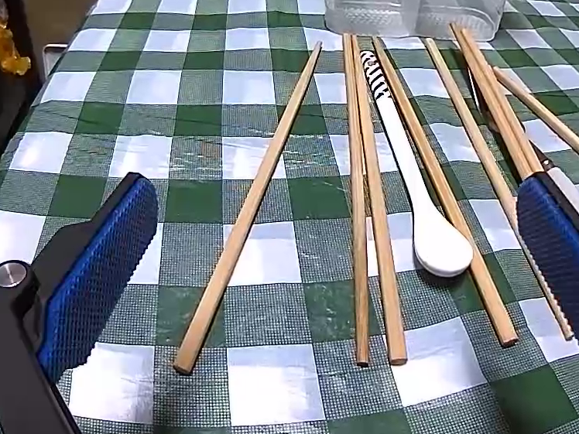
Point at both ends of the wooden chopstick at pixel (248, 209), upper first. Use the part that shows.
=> (319, 44) and (180, 373)
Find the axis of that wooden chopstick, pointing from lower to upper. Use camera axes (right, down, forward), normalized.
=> [0.25, -0.75, 0.61]
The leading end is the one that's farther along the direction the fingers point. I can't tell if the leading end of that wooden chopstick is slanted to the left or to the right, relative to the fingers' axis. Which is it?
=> Right
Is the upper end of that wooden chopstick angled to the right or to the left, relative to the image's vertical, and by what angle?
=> 23° right
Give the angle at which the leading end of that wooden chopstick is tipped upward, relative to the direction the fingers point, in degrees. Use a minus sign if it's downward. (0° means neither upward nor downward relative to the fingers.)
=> 14
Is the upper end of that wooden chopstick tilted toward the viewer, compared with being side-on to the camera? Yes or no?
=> No
